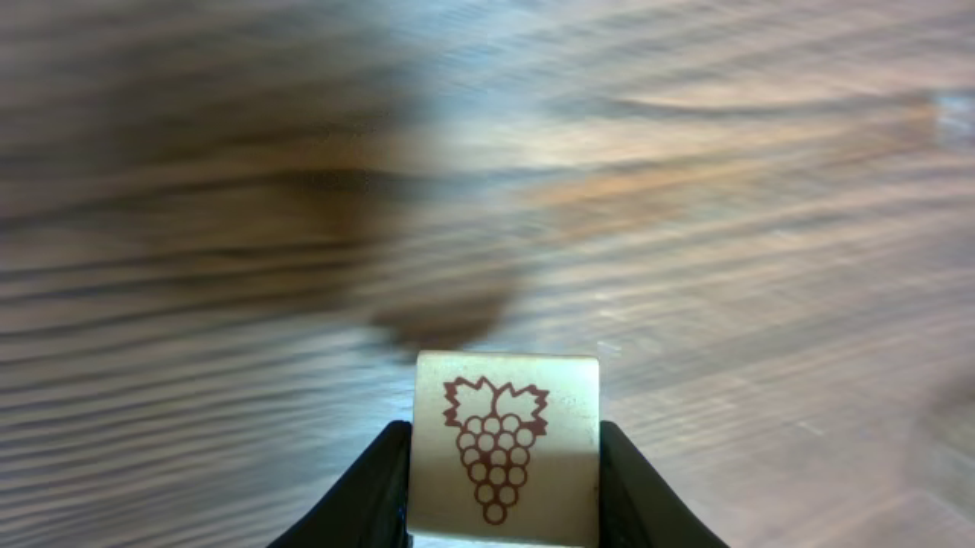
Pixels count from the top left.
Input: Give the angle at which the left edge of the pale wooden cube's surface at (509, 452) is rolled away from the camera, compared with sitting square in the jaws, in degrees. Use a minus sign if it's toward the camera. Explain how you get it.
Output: Normal (right, down, forward): x=-0.06, y=-0.23, z=-0.97
Line between the fingertips: x=1.00, y=0.01, z=0.00
Result: 3
